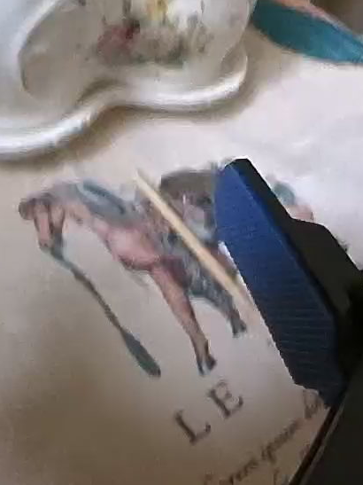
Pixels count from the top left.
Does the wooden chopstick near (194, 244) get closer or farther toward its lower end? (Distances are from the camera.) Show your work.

Ends: lower (255, 314); upper (133, 174)
Axis, upper to lower (right, down, forward): [0.61, 0.72, -0.34]
Result: Closer.

